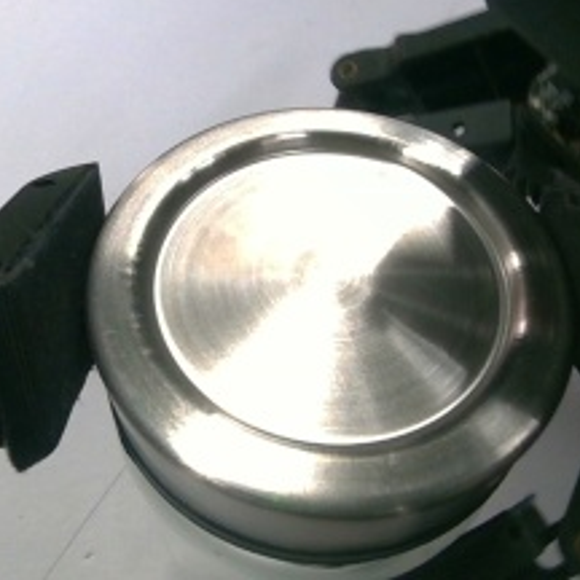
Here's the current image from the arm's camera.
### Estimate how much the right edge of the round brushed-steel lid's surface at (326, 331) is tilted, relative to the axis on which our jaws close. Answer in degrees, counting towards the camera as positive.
-2

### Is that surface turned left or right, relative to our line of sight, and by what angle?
6 degrees right

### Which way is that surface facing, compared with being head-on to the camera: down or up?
Up

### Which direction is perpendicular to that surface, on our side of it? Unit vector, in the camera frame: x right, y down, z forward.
(0.04, -0.49, -0.87)

